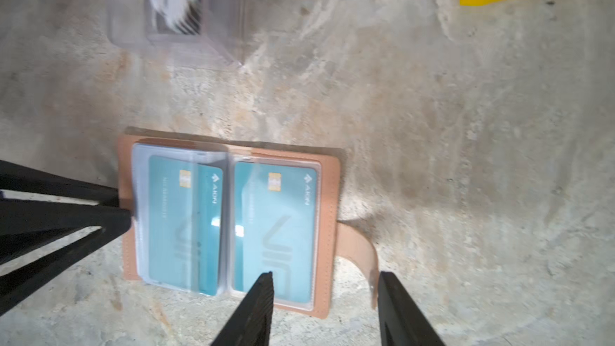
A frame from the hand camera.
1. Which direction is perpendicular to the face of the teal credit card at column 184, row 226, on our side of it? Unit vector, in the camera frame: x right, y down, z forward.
(-0.23, 0.19, -0.96)
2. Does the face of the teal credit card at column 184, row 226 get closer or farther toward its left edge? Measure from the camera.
farther
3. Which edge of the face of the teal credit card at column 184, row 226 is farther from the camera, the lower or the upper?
the lower edge
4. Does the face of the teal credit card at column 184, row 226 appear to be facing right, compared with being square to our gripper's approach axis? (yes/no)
no
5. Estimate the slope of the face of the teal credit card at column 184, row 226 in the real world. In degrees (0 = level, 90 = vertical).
2°
